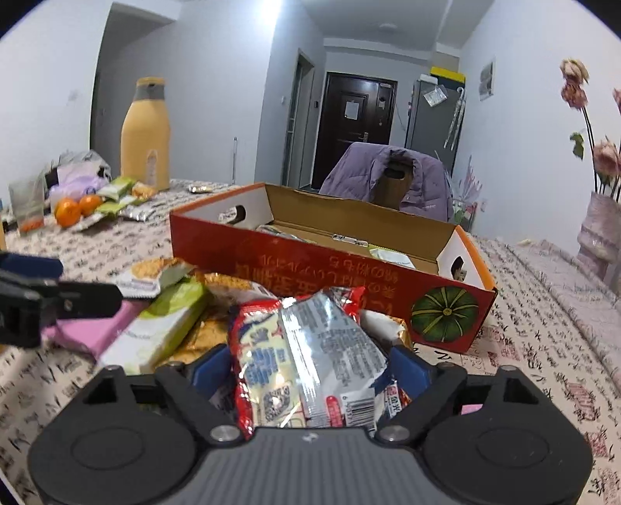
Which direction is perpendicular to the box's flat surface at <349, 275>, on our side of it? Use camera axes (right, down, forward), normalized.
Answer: x=-0.32, y=0.38, z=-0.87
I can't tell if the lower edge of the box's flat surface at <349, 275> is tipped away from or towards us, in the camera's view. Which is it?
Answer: away
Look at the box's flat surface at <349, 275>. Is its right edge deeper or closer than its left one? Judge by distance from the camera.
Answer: closer
